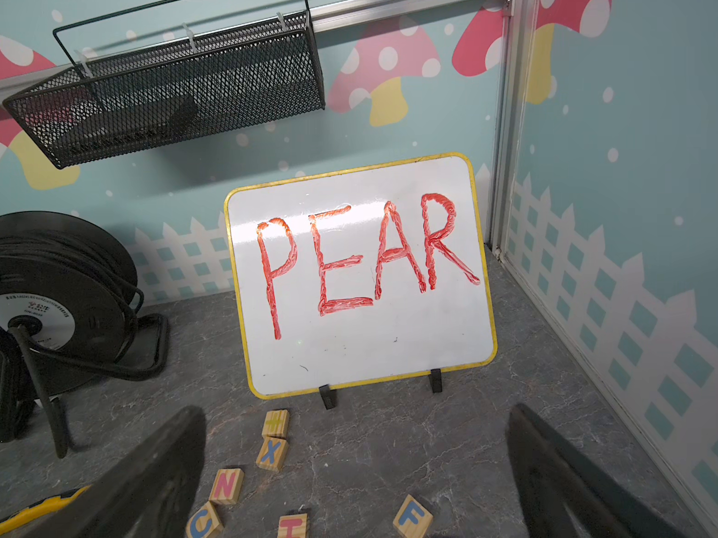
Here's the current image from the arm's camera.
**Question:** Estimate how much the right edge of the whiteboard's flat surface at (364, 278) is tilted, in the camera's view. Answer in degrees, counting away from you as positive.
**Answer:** 1

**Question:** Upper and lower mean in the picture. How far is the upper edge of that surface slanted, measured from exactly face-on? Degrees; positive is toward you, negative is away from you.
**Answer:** 5

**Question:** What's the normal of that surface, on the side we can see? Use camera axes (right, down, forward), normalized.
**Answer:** (0.01, 0.05, -1.00)

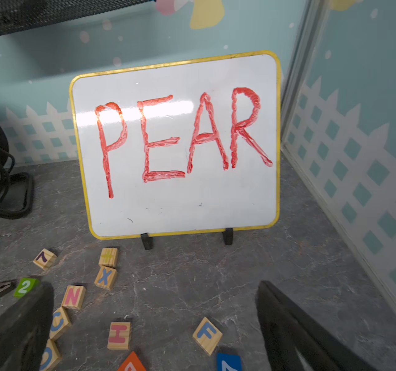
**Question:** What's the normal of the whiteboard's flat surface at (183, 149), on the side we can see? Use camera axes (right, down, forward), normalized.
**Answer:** (0.15, 0.21, -0.97)

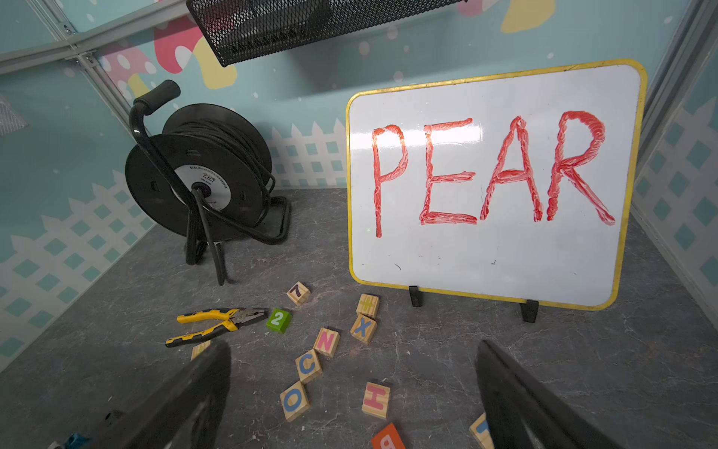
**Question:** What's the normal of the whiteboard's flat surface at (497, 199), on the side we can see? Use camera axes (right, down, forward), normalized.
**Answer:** (-0.27, 0.19, -0.94)

